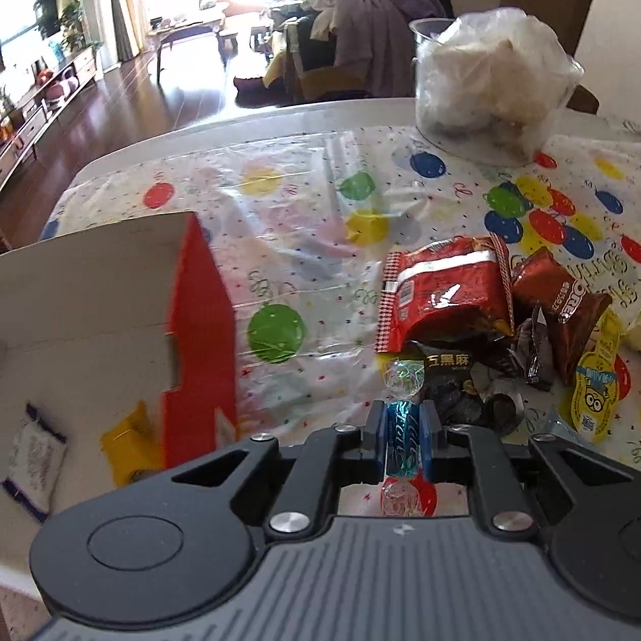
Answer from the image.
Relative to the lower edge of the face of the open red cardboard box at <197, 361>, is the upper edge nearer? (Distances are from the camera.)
no
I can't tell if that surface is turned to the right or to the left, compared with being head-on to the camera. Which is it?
right
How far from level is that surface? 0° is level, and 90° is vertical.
89 degrees
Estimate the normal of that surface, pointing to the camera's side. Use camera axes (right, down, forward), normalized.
x=0.99, y=-0.13, z=-0.02
